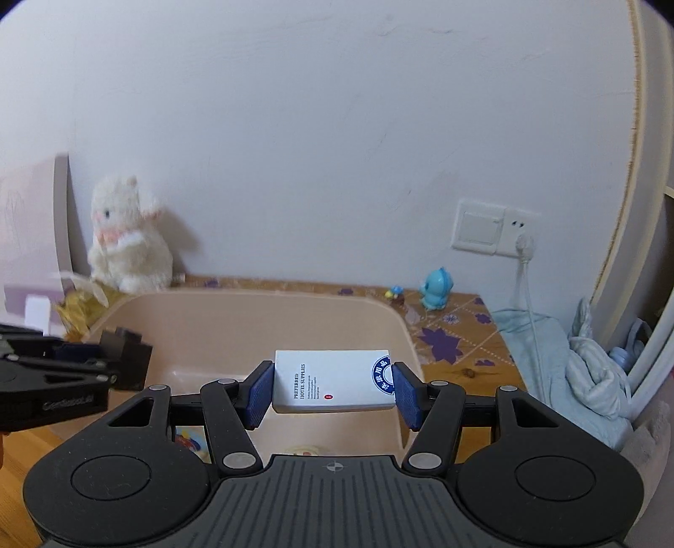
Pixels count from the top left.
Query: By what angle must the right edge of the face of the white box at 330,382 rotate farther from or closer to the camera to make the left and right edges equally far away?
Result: turn it 4 degrees closer to the camera
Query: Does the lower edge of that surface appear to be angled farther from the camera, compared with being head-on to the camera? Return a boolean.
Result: false
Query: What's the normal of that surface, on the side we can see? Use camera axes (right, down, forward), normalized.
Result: (0.07, -0.70, -0.72)
